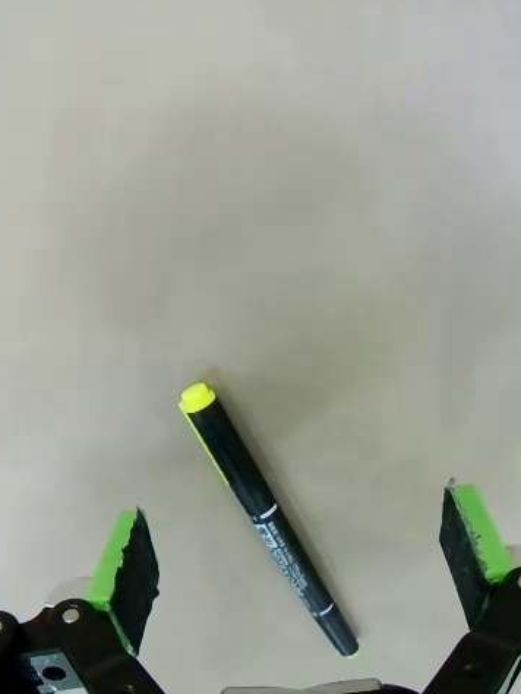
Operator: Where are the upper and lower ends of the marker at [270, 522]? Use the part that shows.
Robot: [191, 386] and [353, 655]
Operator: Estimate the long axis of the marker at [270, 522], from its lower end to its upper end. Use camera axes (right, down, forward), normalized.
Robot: (-0.44, -0.86, -0.26)
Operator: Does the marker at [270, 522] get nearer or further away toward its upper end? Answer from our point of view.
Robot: Nearer
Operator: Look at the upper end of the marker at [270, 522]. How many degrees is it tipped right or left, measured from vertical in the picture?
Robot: 31 degrees left
